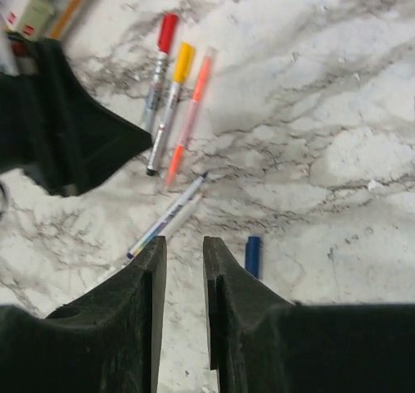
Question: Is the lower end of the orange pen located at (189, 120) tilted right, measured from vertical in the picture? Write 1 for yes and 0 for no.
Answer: 0

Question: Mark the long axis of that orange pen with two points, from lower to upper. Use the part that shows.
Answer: (167, 187) and (212, 48)

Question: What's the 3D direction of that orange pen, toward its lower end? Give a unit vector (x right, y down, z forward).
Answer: x=-0.32, y=0.93, z=0.16

